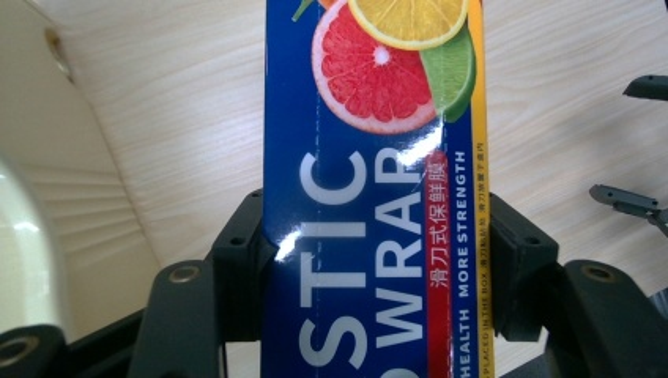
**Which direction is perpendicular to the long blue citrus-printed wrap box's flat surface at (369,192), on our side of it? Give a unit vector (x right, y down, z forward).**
x=0.02, y=-0.09, z=-1.00

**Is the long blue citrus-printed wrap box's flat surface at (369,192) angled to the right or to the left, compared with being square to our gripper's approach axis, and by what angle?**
to the right by 1°

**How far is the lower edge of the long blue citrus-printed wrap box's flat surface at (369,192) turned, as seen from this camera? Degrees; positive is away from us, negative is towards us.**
-4

